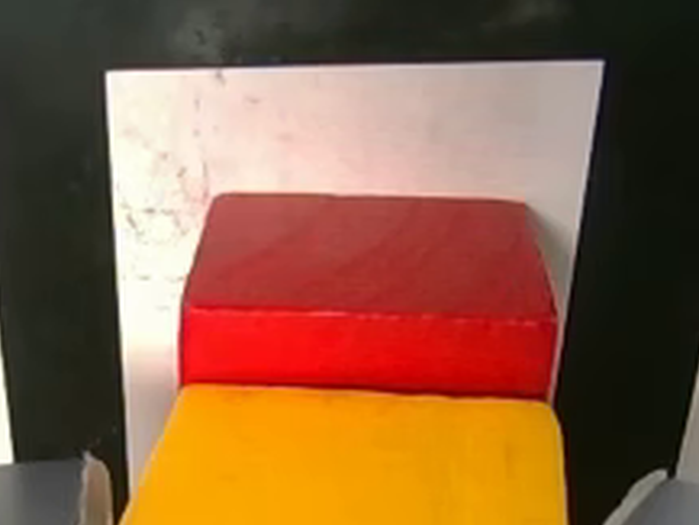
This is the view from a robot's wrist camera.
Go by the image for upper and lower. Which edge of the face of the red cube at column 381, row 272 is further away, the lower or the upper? the upper edge
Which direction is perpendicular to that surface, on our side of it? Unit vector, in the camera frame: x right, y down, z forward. (0.05, -0.94, -0.34)
